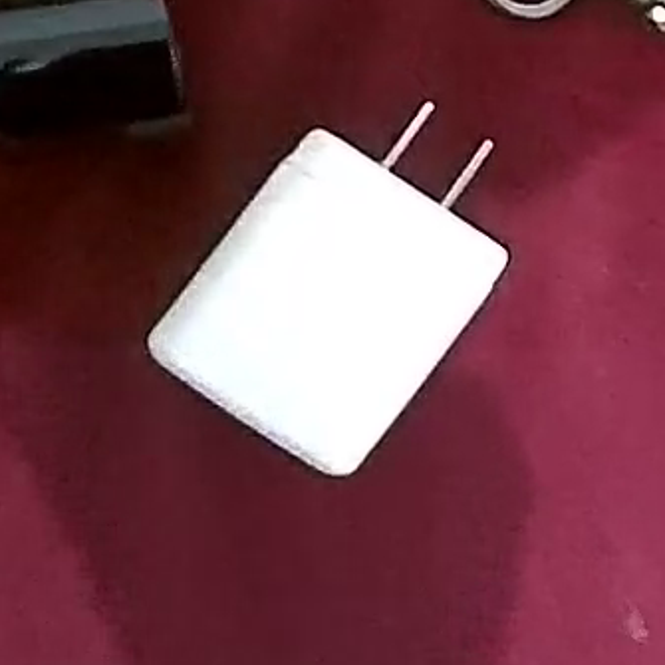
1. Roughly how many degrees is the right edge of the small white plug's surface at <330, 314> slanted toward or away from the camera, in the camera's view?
away by 4°
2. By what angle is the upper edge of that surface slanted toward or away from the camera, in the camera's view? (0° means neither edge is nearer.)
toward by 5°
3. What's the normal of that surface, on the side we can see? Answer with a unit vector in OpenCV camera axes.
(0.06, 0.11, -0.99)
